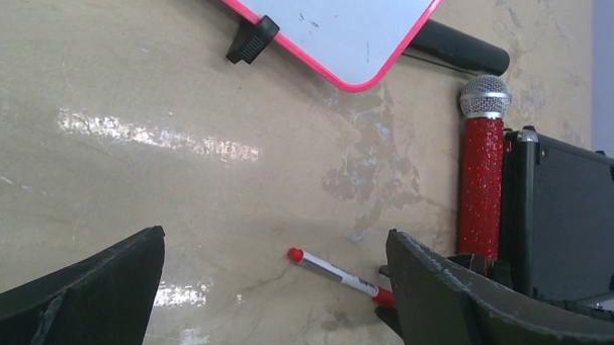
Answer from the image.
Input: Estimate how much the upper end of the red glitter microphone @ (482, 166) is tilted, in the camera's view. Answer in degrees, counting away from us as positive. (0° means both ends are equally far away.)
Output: 2
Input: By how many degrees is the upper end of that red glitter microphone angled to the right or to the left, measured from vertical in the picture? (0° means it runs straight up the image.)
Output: To the right by 3°
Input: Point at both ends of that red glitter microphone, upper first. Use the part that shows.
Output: (486, 75) and (477, 257)
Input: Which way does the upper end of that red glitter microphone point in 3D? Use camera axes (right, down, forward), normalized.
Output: [0.05, -1.00, 0.00]
